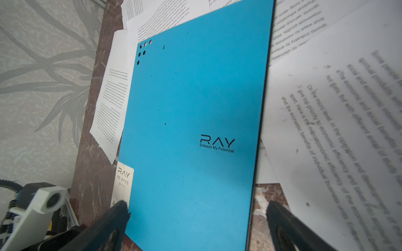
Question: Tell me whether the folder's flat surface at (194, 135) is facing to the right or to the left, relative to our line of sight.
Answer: to the left

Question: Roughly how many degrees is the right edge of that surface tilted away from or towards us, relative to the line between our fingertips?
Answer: 34° towards us

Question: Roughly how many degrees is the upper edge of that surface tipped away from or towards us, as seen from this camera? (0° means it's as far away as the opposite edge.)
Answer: 6° away from us

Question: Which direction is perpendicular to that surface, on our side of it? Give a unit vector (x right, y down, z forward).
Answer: [-0.52, -0.14, -0.84]

